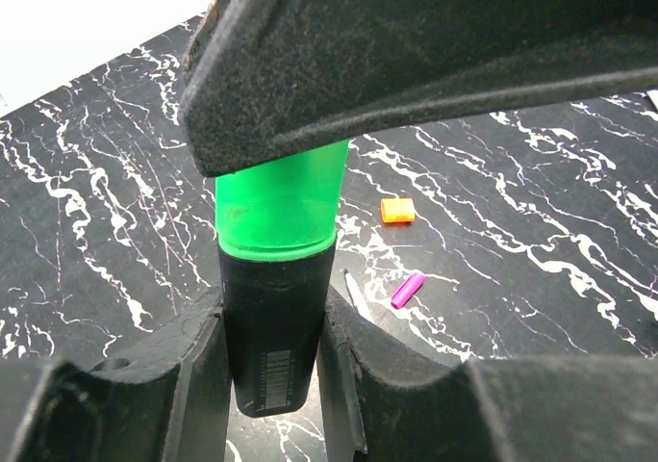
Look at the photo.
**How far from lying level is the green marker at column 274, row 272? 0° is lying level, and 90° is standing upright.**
64°

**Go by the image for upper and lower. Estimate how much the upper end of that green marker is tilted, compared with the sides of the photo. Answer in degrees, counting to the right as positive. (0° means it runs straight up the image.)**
3

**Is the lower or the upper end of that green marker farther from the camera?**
lower

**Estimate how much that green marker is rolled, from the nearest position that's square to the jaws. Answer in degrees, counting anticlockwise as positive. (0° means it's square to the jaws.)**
-3

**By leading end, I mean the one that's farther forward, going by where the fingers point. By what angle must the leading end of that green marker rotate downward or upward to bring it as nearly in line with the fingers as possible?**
turn it 75° down

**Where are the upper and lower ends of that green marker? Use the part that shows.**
column 281, row 135 and column 266, row 417

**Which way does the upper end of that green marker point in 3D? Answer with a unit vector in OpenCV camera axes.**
(0.11, -0.82, -0.55)

